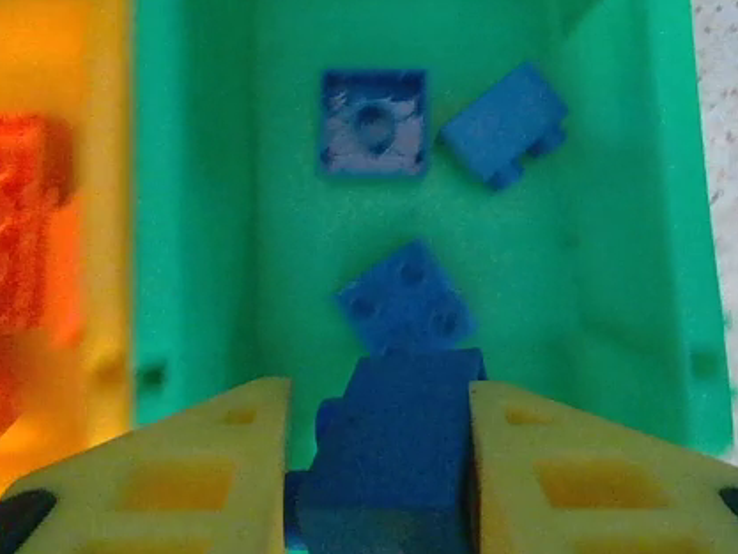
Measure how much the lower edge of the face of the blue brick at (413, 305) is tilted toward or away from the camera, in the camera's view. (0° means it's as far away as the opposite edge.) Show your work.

Normal (right, down, forward): x=-0.01, y=0.01, z=-1.00
Result: 3° away from the camera.

